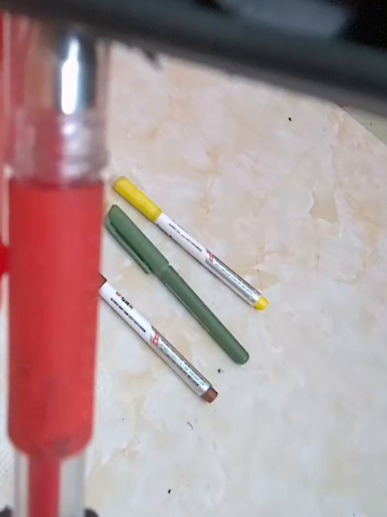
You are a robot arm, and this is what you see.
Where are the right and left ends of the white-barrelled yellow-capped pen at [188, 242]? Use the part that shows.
[266, 308] and [116, 180]
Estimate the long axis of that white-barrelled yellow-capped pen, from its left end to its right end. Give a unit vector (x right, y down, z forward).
x=0.77, y=0.63, z=0.11
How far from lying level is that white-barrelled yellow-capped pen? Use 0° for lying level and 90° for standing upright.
2 deg
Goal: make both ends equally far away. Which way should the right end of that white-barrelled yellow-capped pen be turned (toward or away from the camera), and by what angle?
turn it toward the camera by 5 deg
